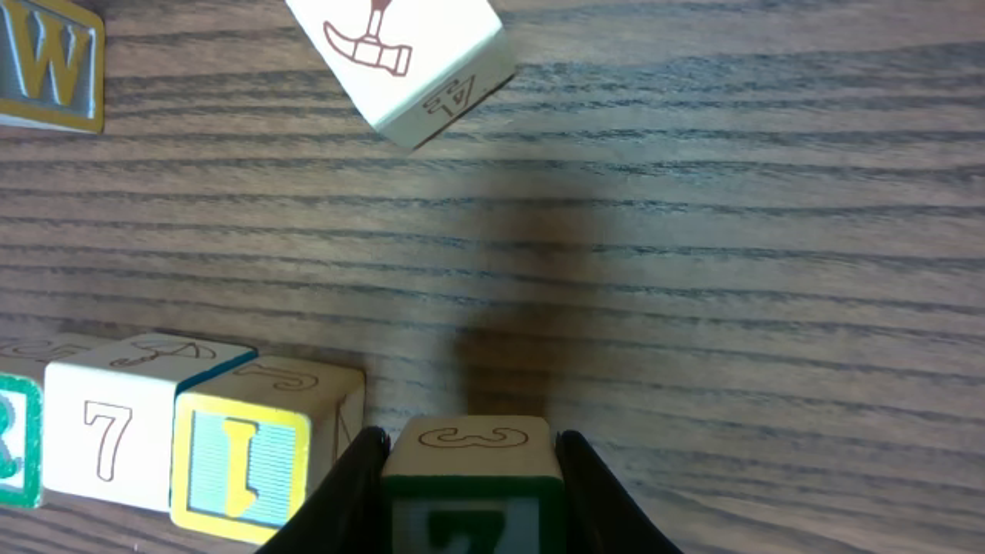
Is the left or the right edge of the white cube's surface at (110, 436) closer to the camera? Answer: The right edge.
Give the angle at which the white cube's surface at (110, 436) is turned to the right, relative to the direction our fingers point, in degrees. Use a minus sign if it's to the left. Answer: -7
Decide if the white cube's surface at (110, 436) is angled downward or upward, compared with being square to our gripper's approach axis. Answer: Upward.
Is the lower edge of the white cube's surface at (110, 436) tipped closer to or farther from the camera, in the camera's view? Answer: Farther from the camera.
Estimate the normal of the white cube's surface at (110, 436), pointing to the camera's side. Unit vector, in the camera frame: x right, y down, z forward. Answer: [-0.11, 0.10, -0.99]
